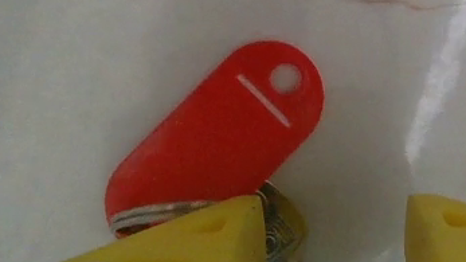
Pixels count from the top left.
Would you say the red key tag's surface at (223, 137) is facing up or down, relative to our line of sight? down
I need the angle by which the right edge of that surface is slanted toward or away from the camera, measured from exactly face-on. 0 deg
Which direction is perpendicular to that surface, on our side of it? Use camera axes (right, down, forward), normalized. x=0.02, y=0.16, z=-0.99
